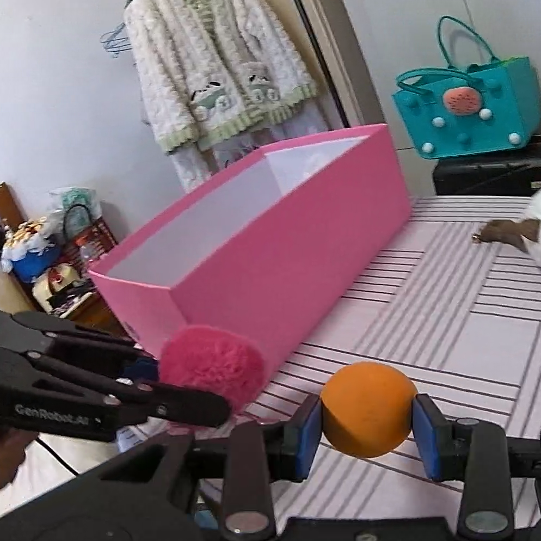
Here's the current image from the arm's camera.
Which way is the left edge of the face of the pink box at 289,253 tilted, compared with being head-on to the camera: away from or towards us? towards
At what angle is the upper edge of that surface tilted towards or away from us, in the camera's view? towards by 4°
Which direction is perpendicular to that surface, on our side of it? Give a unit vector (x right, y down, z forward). x=0.65, y=0.07, z=-0.76
